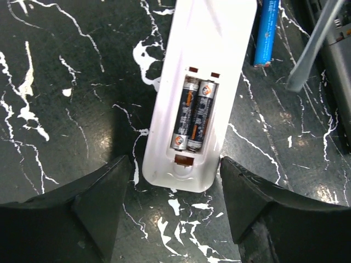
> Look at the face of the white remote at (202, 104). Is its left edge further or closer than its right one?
Closer
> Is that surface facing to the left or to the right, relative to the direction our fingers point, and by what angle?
7 degrees right
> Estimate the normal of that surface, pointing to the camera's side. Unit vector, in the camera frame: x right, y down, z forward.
(0.09, 0.17, -0.98)
